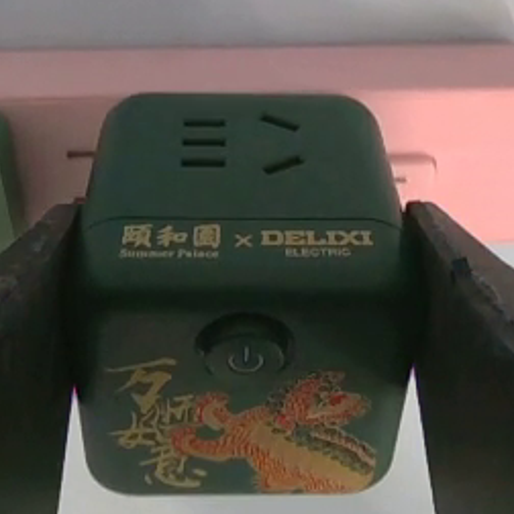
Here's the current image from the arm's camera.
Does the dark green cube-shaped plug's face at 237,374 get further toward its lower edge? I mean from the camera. Yep.
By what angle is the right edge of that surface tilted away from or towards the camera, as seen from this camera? Away from the camera by 3°.
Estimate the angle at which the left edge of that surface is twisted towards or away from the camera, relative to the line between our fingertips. Towards the camera by 3°.
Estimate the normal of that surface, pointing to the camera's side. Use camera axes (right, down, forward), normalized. x=0.05, y=0.62, z=-0.79
